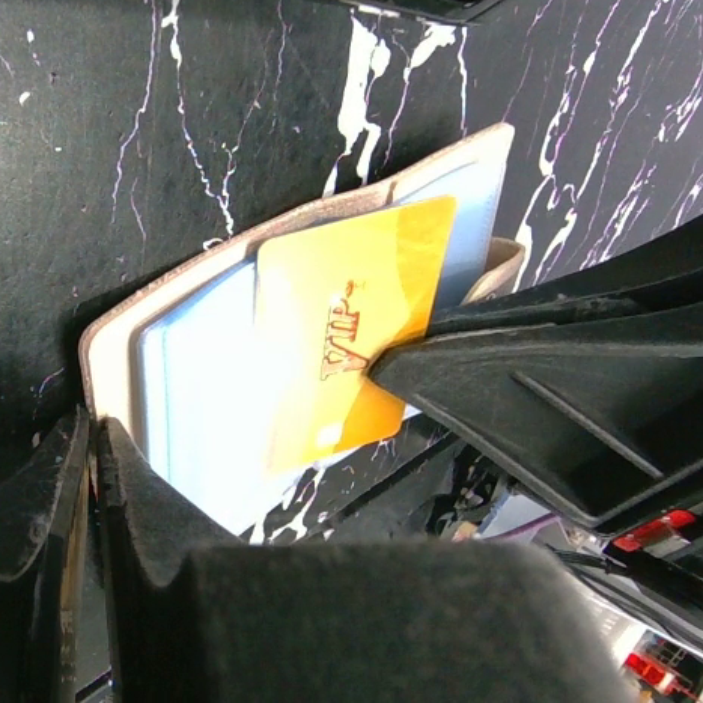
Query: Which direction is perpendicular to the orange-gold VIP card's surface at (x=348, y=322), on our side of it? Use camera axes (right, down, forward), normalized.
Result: (0.56, 0.55, -0.62)
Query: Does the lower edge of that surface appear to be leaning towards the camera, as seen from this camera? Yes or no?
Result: No
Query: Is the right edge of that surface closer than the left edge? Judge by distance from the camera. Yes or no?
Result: No
